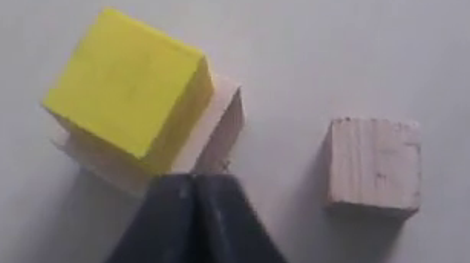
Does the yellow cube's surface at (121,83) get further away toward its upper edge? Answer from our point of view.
yes

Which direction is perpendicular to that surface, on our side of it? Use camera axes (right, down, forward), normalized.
(-0.05, -0.24, -0.97)

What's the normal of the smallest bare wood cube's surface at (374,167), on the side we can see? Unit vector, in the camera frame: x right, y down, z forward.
(-0.06, -0.24, -0.97)

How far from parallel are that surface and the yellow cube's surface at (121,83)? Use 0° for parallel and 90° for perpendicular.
1°

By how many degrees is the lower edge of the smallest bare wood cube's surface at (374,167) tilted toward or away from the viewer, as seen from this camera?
toward the viewer by 11°

